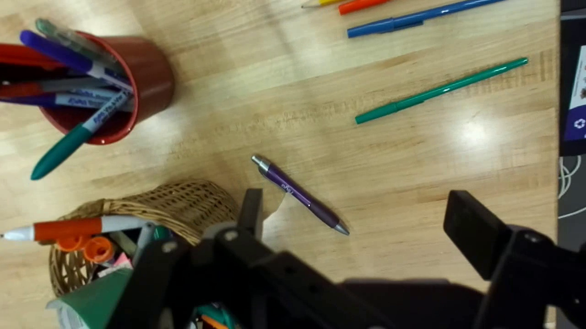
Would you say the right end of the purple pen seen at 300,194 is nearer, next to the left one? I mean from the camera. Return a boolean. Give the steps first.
Ends: right 349,233; left 252,156
Axis, left to right (right, down, forward): (0.77, 0.62, 0.13)
Result: false
